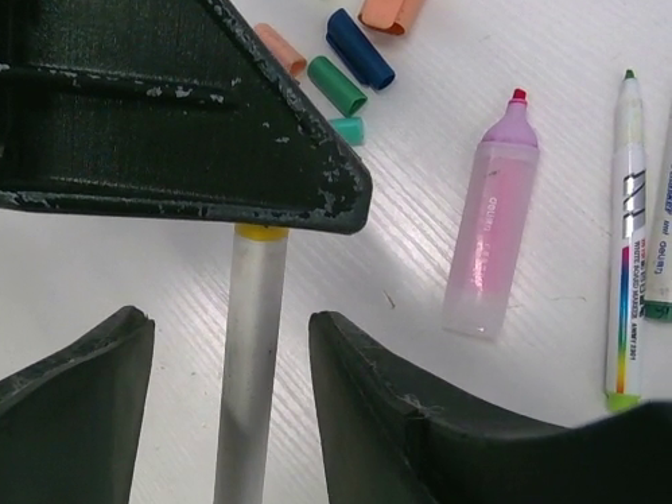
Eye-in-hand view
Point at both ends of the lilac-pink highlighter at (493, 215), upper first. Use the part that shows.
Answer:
(520, 89) and (468, 333)
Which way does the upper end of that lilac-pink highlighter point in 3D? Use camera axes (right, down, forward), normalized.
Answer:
(0.22, -0.97, 0.08)
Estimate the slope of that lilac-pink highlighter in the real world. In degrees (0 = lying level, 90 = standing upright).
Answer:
1°.
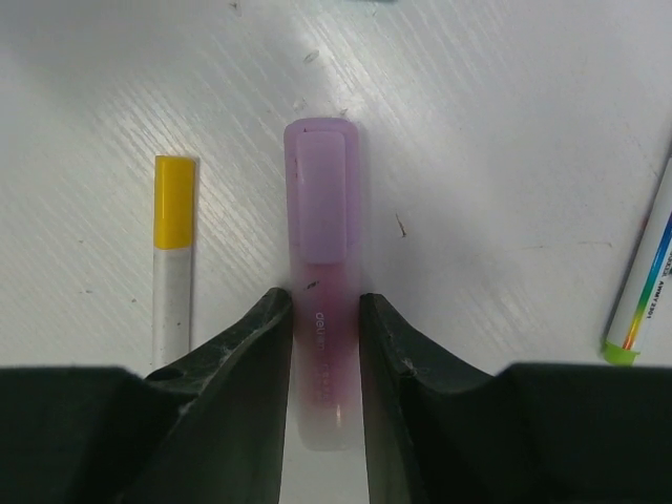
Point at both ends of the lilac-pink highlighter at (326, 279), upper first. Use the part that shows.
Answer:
(325, 118) and (327, 449)
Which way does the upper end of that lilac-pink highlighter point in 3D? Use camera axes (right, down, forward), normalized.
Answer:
(0.00, -0.97, -0.26)
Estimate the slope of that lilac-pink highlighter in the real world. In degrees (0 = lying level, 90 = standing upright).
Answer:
1°.
